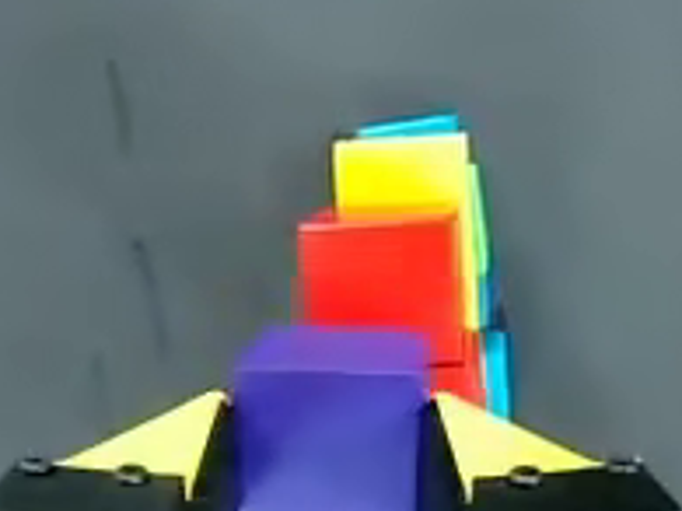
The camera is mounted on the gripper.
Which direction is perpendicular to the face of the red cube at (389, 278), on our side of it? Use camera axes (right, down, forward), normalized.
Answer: x=-0.17, y=0.13, z=-0.98
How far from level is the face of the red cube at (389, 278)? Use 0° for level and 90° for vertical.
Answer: 3 degrees.
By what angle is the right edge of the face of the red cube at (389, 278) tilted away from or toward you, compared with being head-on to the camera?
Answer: Toward by 6 degrees.
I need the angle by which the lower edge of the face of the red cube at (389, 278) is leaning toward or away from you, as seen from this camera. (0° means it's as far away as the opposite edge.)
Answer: Away by 9 degrees.
